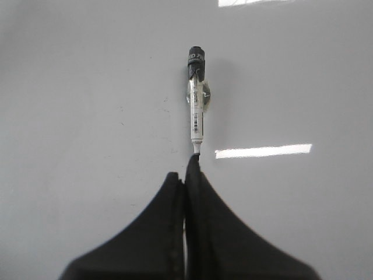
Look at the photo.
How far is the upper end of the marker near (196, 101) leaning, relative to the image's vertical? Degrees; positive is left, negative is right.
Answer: 1
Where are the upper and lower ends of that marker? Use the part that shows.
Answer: (195, 46) and (197, 154)
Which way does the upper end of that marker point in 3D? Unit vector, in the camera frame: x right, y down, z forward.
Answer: x=-0.02, y=-1.00, z=0.03
